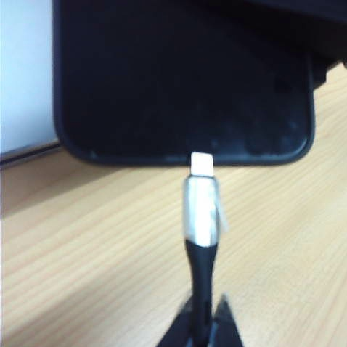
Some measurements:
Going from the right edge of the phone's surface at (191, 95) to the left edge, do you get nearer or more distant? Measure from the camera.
Nearer.
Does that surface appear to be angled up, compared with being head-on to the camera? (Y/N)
Y
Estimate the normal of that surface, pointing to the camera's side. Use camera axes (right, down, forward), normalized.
x=0.14, y=-0.08, z=-0.99
